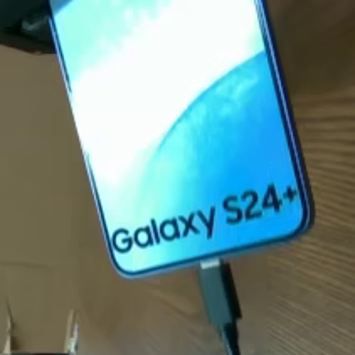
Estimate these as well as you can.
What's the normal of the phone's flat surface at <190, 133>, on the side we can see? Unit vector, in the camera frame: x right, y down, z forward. [-0.44, -0.01, -0.90]
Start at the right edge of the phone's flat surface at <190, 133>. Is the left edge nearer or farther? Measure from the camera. Farther
